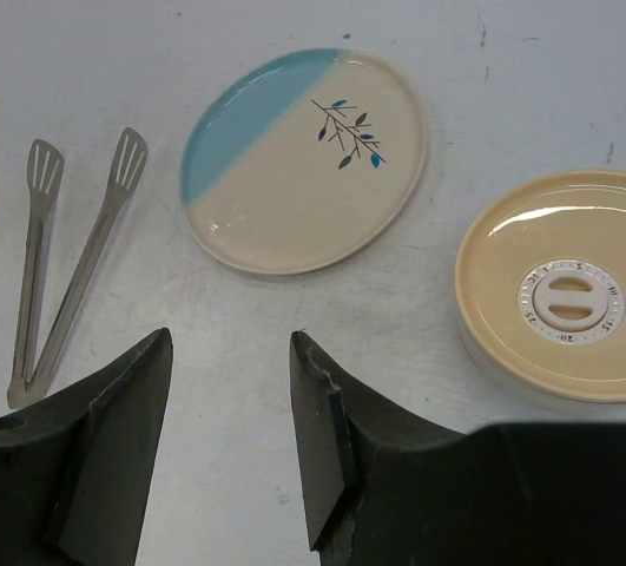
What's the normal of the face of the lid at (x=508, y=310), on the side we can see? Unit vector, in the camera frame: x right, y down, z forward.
[-0.26, -0.33, -0.91]
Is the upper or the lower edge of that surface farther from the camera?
upper
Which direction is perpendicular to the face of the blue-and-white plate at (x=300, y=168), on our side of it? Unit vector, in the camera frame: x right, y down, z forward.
[-0.27, -0.31, -0.91]
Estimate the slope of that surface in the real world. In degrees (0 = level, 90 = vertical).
1 degree
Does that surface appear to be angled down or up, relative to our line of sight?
up
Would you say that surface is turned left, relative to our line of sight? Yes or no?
yes
